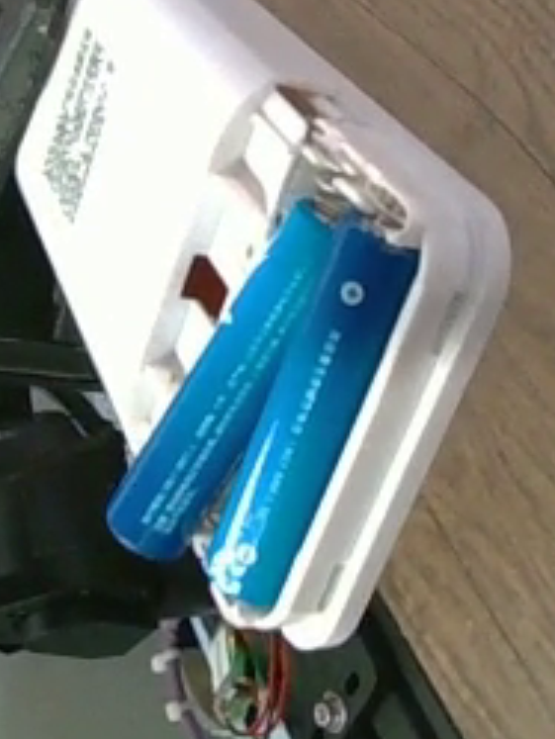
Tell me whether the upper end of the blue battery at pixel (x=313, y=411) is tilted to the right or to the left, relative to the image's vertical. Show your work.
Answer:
Ends: upper (x=389, y=233); lower (x=232, y=599)
Result: Right.
